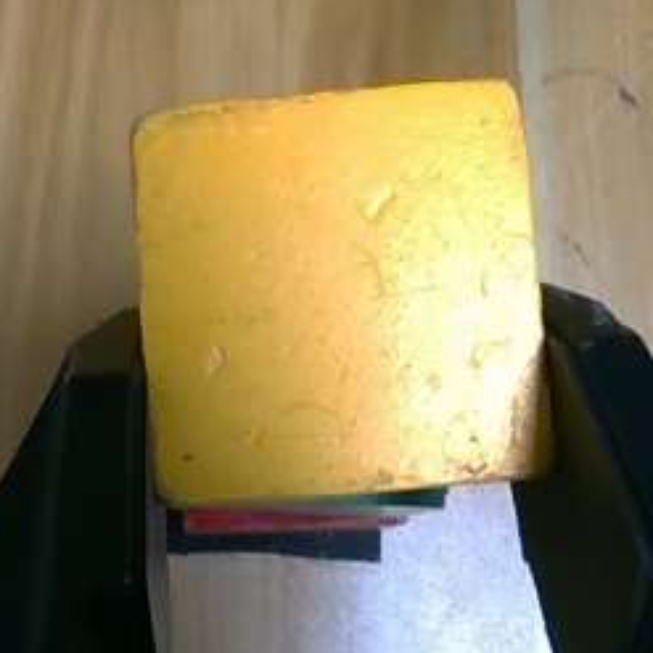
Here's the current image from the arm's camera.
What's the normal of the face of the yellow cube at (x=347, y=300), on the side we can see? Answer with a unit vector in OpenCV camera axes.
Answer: x=0.09, y=-0.11, z=-0.99
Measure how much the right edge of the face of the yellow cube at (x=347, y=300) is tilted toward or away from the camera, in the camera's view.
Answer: 7 degrees away from the camera
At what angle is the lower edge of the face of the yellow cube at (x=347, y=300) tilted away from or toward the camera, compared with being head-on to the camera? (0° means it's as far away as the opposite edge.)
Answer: 8 degrees toward the camera
